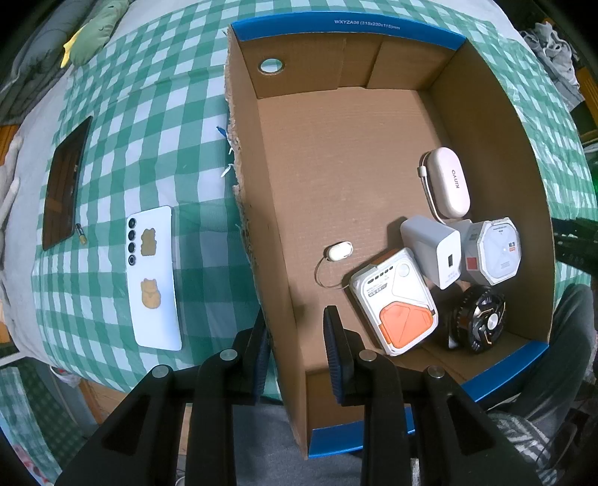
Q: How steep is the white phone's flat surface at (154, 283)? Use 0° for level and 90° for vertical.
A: 2°
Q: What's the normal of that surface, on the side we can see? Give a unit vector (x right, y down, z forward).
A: x=-0.05, y=-0.09, z=-1.00
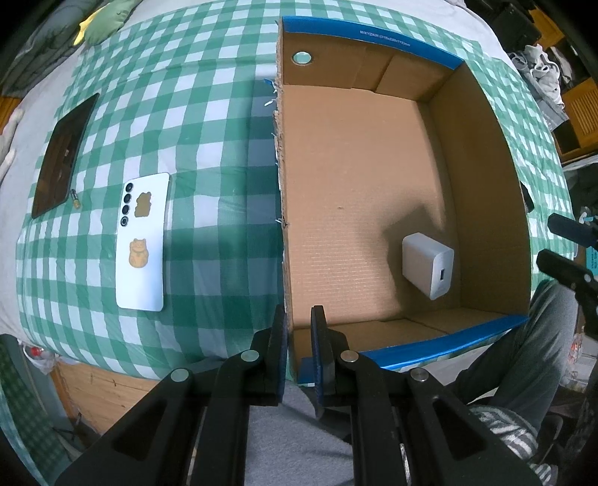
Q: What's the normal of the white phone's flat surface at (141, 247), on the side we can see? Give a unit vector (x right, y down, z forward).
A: x=0.06, y=-0.13, z=-0.99
